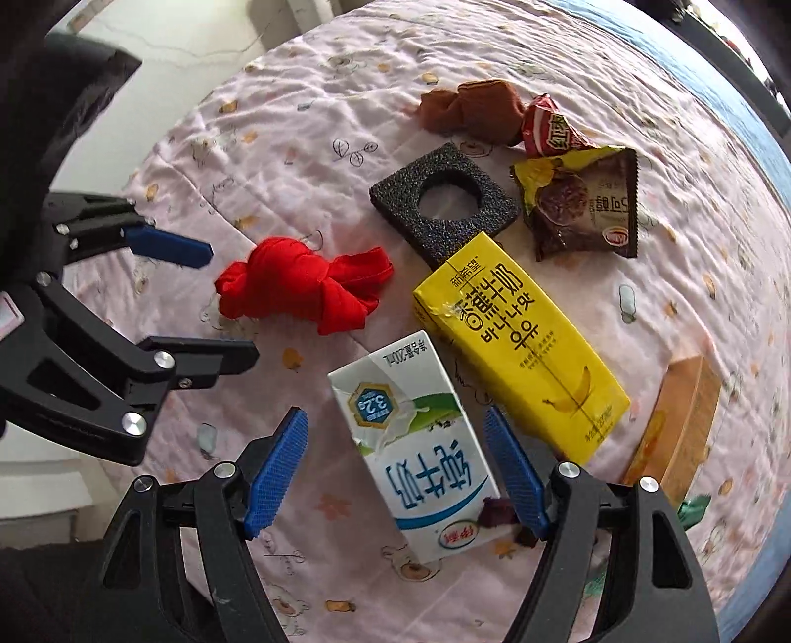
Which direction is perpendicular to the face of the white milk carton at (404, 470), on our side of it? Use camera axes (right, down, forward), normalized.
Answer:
x=-0.17, y=-0.16, z=-0.97
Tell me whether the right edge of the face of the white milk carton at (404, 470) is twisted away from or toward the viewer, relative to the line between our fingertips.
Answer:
Toward
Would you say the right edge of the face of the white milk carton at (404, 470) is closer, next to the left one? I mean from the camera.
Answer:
Yes
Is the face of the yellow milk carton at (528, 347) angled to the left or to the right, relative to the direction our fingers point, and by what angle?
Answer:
Left by 7 deg
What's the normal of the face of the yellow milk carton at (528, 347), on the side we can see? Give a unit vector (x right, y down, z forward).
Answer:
x=-0.11, y=-0.21, z=-0.97
